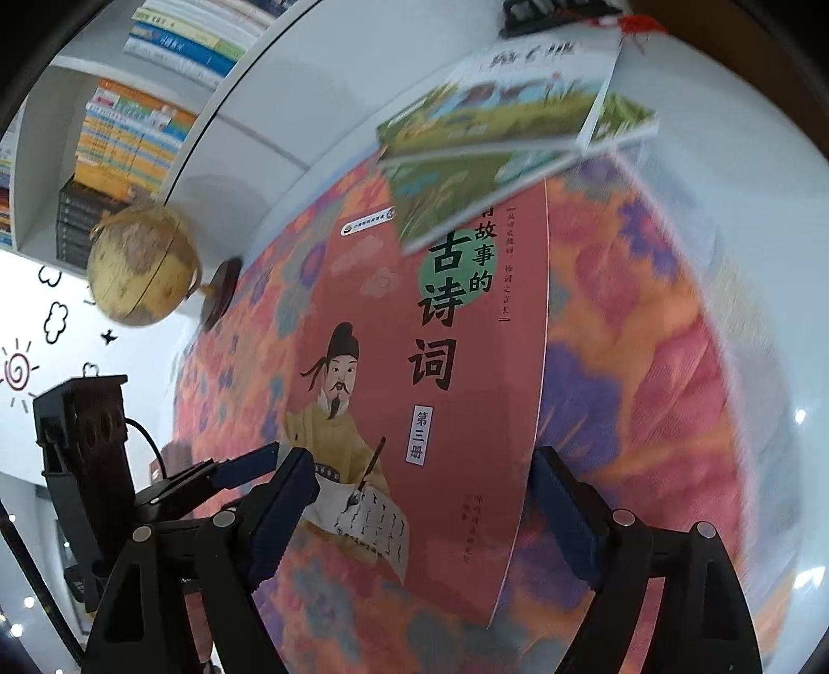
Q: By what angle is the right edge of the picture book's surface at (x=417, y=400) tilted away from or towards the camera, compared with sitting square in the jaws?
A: towards by 37 degrees
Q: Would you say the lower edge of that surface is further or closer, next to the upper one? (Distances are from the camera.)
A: closer
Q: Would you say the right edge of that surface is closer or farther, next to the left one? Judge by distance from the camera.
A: closer
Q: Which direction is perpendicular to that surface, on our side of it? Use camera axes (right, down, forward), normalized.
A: (-0.61, -0.29, -0.74)
